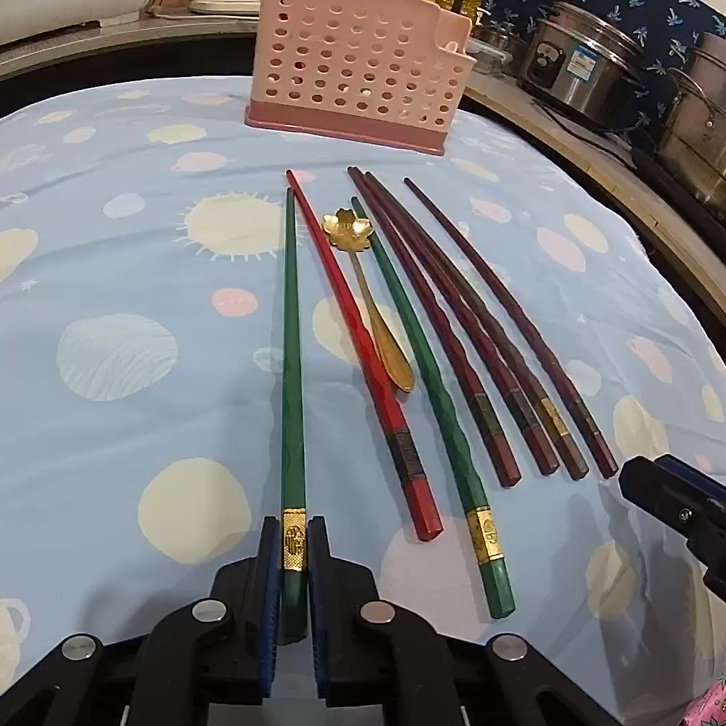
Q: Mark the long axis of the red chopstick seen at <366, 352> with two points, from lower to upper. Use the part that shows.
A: <432, 539> and <288, 171>
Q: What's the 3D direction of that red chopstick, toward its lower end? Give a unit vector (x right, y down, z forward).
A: x=0.29, y=0.77, z=-0.57
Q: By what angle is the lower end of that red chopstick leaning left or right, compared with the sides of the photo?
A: right by 21 degrees
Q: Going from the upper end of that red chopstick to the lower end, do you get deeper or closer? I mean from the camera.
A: closer
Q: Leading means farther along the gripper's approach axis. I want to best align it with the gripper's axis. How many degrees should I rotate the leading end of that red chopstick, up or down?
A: turn it down by 44 degrees
